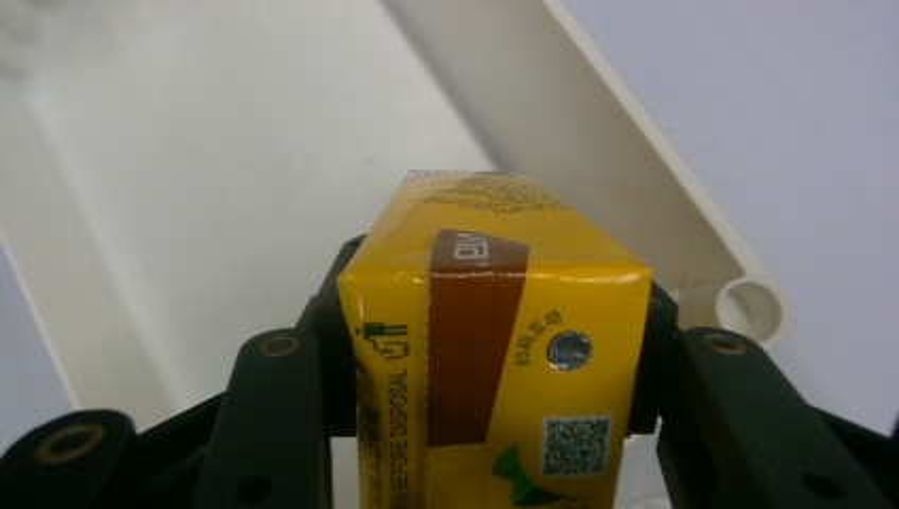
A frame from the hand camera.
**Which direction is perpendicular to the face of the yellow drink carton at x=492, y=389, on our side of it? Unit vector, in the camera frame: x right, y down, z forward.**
(0.00, 0.25, -0.97)

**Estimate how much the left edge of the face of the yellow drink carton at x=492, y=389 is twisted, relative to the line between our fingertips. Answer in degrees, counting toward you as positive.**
0

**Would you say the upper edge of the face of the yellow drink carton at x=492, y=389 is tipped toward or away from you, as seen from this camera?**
Toward me.

